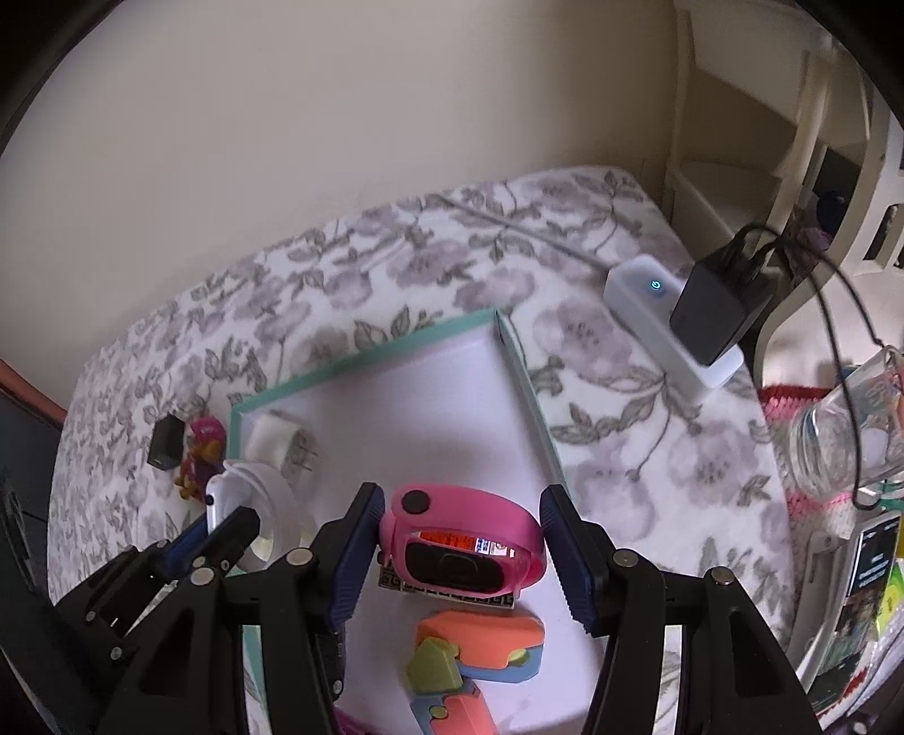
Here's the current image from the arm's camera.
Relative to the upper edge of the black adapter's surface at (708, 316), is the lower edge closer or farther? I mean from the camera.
farther
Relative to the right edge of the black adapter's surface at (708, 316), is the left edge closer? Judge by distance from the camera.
no
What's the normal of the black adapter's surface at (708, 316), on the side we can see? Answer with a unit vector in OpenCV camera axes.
[-0.84, 0.53, -0.06]
